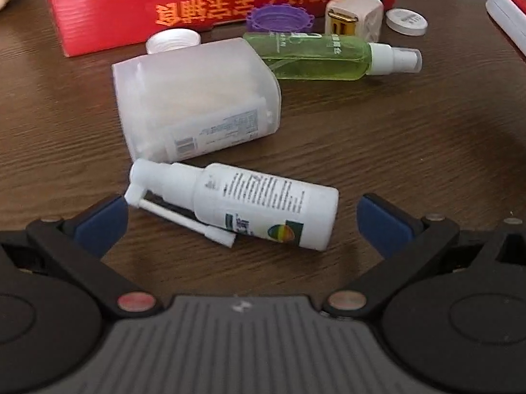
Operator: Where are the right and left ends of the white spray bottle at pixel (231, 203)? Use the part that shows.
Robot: (335, 221) and (128, 180)
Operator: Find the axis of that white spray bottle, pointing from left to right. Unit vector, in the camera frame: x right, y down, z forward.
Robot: x=0.95, y=0.17, z=-0.26
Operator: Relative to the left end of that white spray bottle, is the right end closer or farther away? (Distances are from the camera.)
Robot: closer
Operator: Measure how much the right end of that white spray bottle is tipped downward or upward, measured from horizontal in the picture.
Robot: down by 11 degrees
